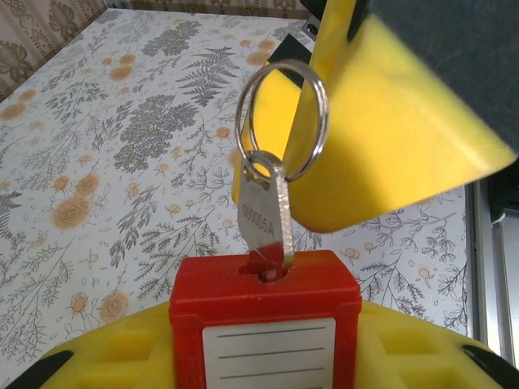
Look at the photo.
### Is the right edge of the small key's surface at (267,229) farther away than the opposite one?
No.

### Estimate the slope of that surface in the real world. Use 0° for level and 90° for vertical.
61°.

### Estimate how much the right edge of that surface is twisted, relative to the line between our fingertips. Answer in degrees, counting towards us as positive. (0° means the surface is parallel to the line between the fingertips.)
62

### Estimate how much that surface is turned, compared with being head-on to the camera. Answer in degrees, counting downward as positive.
0

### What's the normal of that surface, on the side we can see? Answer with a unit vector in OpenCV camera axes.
(-0.89, -0.05, -0.45)

